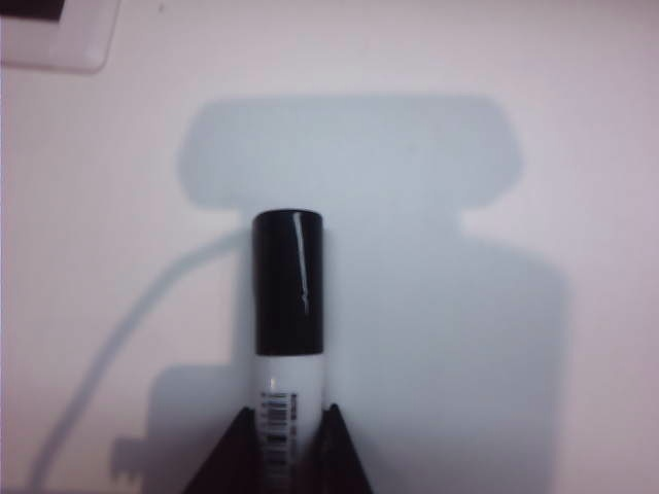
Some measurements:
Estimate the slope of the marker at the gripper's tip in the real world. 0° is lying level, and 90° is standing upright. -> 0 degrees
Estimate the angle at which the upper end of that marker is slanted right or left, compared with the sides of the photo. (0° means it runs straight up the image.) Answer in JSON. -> {"direction": "right", "degrees": 1}
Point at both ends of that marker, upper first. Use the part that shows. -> (289, 209) and (287, 492)
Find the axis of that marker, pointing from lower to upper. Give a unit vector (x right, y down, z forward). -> x=0.00, y=-0.99, z=0.14
